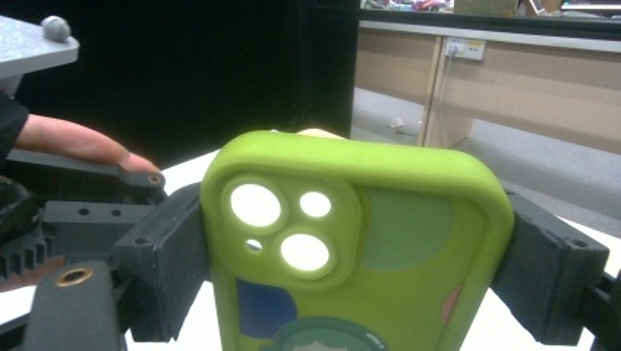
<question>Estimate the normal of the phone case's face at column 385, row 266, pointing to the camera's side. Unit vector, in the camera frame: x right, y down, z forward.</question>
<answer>x=-0.09, y=0.37, z=-0.93</answer>
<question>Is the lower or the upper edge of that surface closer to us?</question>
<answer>the upper edge</answer>
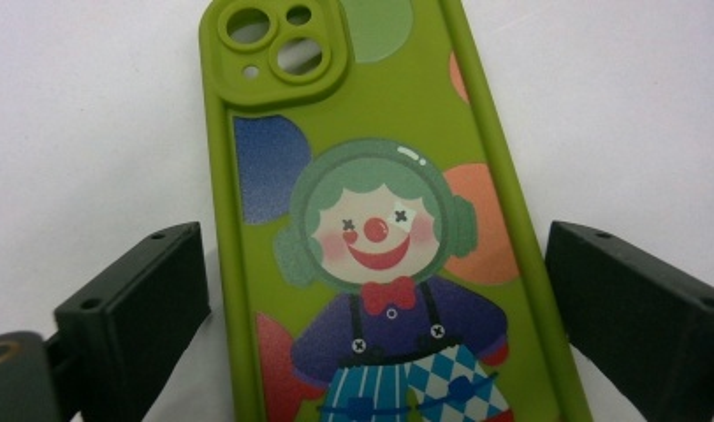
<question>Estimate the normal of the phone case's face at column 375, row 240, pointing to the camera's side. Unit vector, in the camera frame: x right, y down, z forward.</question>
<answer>x=0.01, y=-0.23, z=-0.97</answer>
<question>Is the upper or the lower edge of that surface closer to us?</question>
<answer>the lower edge</answer>
